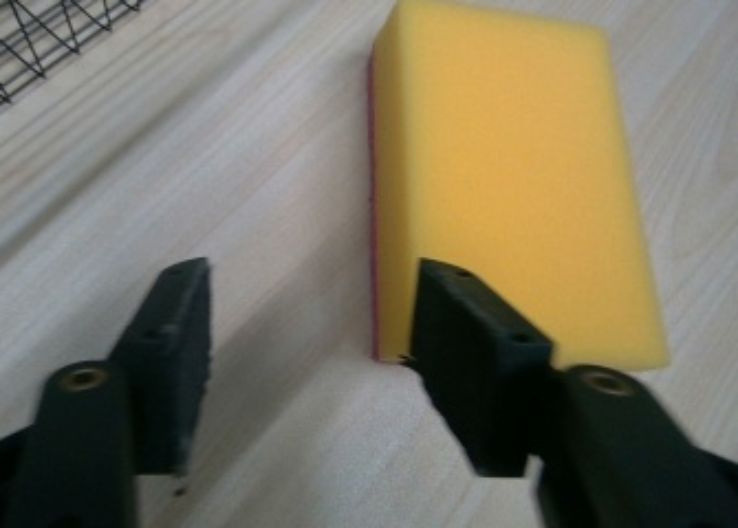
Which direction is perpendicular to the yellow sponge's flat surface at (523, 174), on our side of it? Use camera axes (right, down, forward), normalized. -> x=0.33, y=-0.25, z=-0.91
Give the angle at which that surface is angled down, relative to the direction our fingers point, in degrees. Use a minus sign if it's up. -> -32
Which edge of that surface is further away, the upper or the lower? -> Upper
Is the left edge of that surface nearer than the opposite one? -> Yes
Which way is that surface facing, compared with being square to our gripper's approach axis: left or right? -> Right
